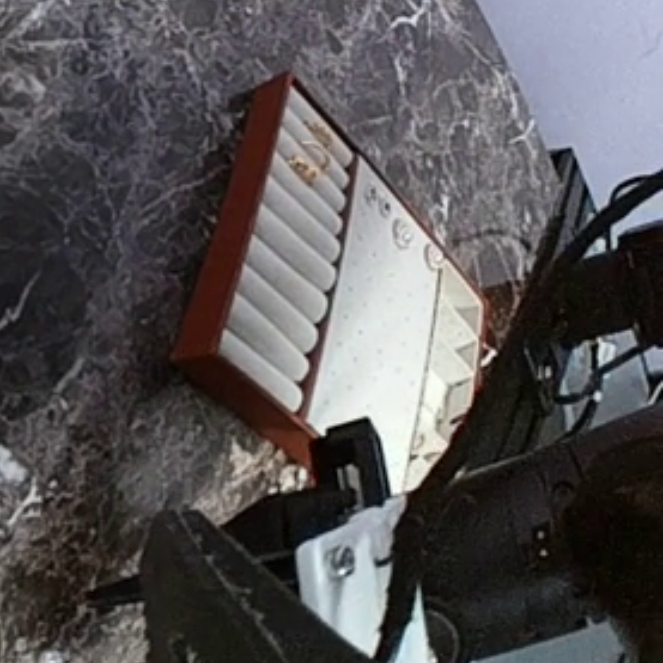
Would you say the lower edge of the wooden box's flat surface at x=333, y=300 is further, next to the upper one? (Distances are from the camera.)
no
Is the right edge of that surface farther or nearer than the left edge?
farther
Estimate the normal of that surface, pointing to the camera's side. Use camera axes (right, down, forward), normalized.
x=0.81, y=-0.15, z=-0.56
